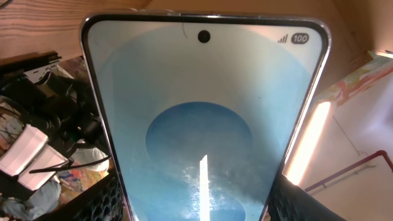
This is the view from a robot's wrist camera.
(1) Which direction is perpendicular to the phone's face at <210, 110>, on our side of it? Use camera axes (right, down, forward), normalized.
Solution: x=-0.02, y=0.47, z=-0.88
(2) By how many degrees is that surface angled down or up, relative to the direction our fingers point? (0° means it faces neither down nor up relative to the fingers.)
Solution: down by 2 degrees
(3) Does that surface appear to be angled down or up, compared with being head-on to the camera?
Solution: down
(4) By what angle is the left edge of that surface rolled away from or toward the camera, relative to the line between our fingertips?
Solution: away by 1 degree
